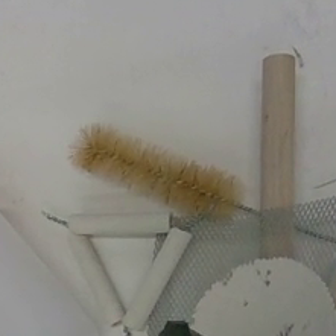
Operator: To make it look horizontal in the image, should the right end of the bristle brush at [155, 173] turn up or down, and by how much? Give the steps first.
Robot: Ends: right [237, 206]; left [77, 140]
Result: turn it 22° up
